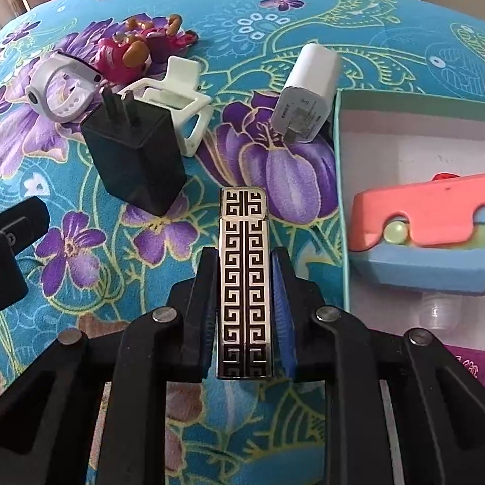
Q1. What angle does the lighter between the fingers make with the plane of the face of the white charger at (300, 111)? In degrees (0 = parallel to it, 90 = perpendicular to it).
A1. 66°

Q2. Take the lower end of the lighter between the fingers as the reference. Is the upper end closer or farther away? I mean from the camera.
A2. farther away

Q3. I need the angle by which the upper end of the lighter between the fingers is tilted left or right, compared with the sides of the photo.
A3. 0°

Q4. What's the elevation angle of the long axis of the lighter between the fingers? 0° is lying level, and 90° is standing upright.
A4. 6°

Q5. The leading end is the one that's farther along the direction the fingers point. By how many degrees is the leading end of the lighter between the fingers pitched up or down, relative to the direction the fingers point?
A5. 35° up

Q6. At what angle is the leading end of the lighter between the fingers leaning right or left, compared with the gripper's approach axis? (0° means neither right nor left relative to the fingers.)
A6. 0°

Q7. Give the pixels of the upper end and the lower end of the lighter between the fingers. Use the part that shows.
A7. (245, 187) and (245, 380)

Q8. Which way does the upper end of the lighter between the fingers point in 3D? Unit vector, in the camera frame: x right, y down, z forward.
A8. x=0.00, y=-0.89, z=0.46

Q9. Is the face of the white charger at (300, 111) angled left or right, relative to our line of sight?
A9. left

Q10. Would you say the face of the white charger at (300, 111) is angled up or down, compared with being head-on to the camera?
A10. down

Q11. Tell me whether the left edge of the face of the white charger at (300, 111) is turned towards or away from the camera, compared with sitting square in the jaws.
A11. away from the camera

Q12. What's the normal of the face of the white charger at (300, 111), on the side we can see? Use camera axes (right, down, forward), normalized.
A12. x=-0.39, y=0.85, z=-0.34

